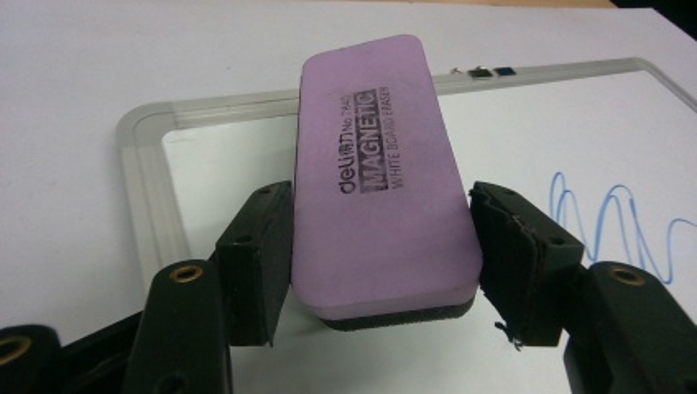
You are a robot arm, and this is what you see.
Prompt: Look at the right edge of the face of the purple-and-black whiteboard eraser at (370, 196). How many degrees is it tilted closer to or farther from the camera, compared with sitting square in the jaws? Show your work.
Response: Normal (right, down, forward): [-0.11, -0.53, -0.84]
Line between the fingertips: [1.00, 0.00, 0.00]
Result: 6 degrees closer

